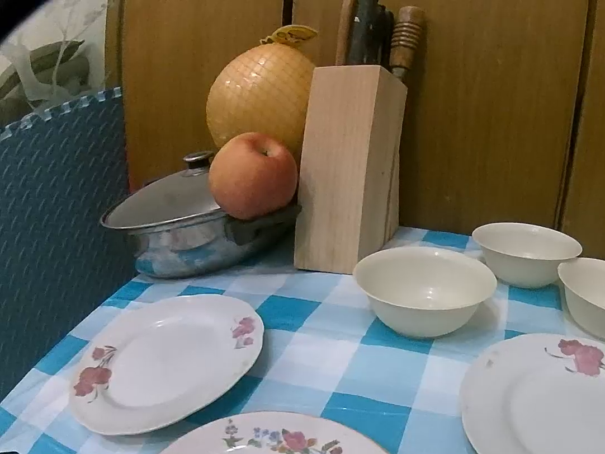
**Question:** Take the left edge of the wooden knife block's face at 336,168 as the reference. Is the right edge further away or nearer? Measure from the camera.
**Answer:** nearer

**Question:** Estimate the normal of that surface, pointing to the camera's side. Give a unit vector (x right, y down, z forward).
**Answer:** (-0.43, 0.11, -0.89)

